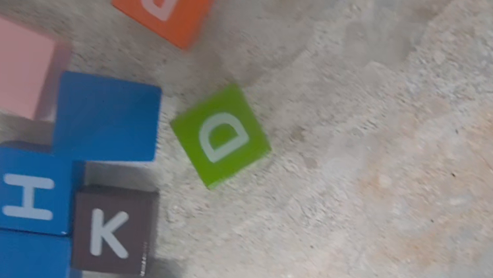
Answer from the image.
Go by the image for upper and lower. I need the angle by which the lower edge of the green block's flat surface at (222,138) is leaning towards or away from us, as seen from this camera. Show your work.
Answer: Normal (right, down, forward): [-0.04, 0.11, -0.99]
Result: Away by 6°
